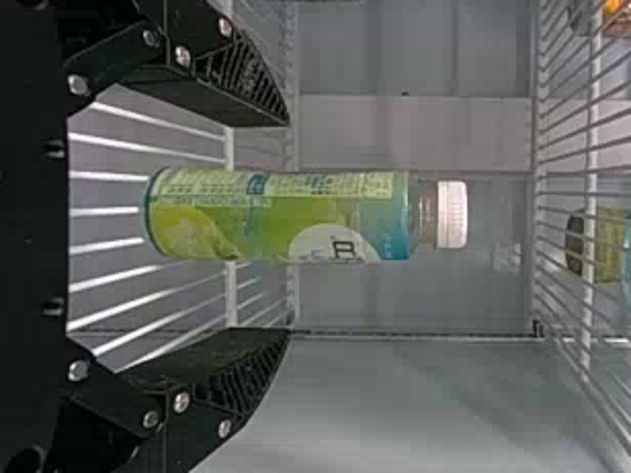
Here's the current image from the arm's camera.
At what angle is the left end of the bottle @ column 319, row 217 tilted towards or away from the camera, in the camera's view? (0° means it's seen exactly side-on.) away from the camera by 14 degrees
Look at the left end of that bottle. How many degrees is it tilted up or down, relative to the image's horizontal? 0 degrees
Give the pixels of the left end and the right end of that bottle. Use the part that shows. column 144, row 217 and column 466, row 218
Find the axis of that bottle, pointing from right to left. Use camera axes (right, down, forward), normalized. [-0.98, -0.01, 0.22]
